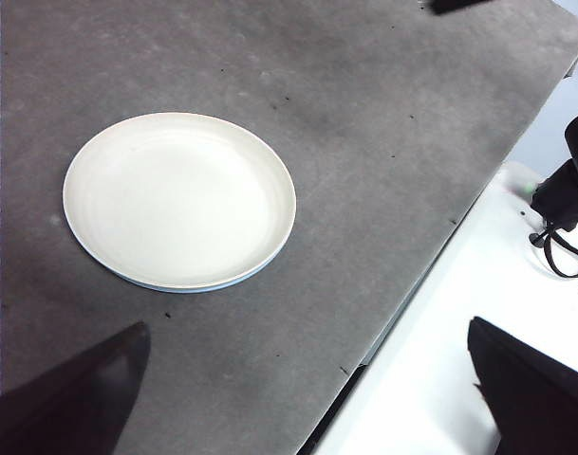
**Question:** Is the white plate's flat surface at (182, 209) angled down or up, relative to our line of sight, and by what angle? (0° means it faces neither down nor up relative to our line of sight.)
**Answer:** up by 30°

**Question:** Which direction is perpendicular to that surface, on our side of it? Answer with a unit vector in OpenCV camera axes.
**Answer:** (0.16, -0.47, -0.87)

